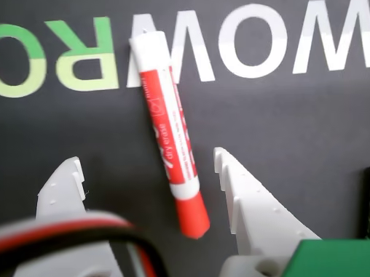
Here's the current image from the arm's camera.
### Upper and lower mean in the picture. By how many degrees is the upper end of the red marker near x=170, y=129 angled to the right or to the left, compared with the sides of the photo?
Left by 15 deg

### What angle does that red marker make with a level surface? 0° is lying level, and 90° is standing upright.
1 deg

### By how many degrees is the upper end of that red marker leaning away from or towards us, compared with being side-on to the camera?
Towards by 16 deg

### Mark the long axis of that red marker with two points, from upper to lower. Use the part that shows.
x=145, y=32 and x=199, y=237

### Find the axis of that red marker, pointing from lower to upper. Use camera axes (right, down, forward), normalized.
(-0.24, -0.93, -0.27)

